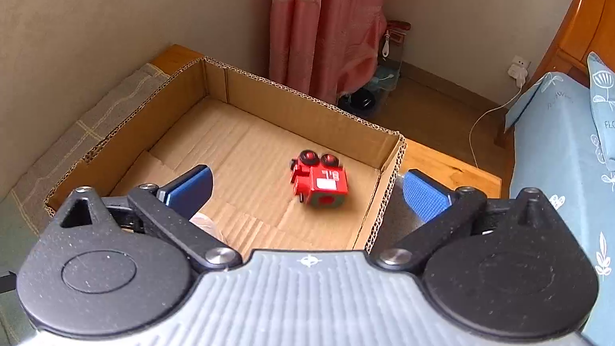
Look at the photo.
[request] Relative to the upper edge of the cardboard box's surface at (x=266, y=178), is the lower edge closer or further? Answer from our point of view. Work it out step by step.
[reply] Normal (right, down, forward): (0.13, -0.54, -0.83)
Result: closer
